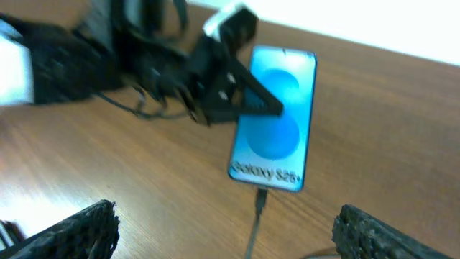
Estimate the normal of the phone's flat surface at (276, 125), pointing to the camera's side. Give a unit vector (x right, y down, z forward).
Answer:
(-0.03, -0.30, -0.95)
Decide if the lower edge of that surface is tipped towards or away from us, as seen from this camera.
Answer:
Towards us
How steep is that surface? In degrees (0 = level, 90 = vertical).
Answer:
18 deg
